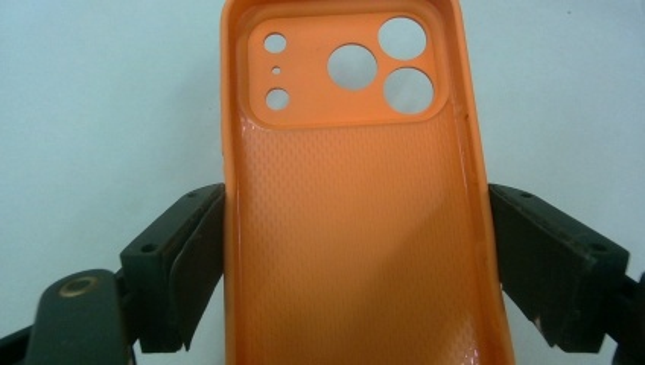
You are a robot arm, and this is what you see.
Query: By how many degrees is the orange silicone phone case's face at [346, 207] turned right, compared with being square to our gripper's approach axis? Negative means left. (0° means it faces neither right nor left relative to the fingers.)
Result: 0
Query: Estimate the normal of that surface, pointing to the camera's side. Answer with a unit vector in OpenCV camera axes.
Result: [0.00, -0.18, -0.98]
